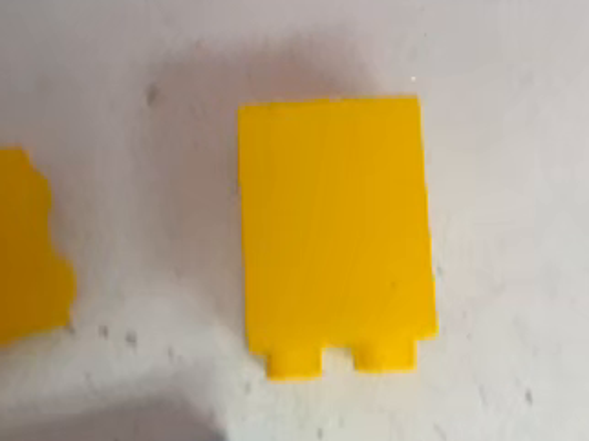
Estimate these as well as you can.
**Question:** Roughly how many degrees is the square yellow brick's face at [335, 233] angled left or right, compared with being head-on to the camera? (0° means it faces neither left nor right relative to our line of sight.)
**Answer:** 4° right

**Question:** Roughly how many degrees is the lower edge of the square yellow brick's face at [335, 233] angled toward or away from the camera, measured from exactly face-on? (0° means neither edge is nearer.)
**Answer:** 5° toward the camera

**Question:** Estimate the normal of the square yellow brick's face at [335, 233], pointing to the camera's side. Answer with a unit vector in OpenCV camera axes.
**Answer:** x=0.03, y=-0.10, z=-0.99

